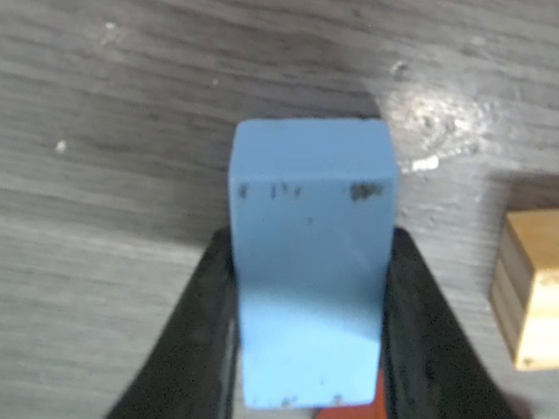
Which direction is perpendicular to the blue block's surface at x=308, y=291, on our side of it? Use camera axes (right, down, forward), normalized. [-0.01, 0.72, -0.70]
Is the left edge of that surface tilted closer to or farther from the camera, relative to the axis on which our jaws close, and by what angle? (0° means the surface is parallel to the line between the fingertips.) closer by 1 deg
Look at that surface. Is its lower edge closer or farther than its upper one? farther
